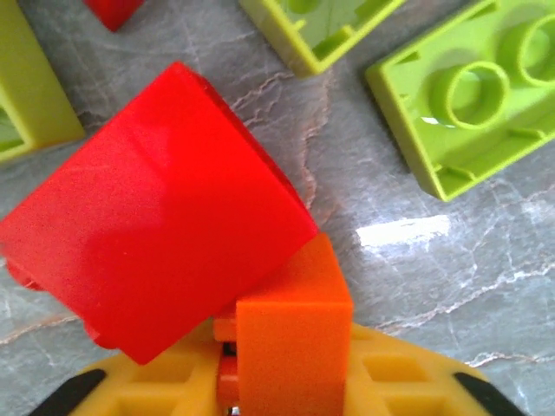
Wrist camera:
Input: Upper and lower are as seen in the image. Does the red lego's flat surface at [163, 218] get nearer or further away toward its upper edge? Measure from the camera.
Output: nearer
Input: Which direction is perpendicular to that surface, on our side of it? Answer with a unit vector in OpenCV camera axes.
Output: [0.09, 0.29, -0.95]
